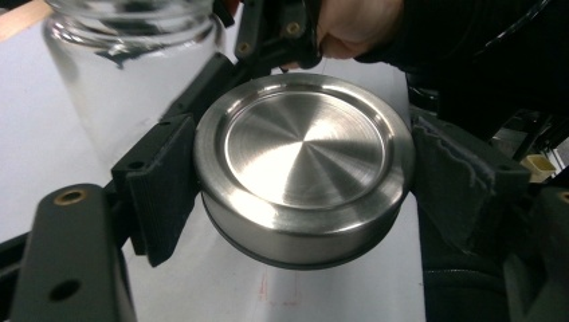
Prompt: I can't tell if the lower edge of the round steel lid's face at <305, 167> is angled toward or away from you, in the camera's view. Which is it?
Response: Toward

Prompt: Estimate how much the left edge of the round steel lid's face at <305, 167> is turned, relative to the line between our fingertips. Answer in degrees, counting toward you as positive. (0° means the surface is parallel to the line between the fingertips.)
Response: 0

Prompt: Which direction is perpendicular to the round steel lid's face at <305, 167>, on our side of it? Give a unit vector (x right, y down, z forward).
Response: (0.01, -0.64, -0.77)

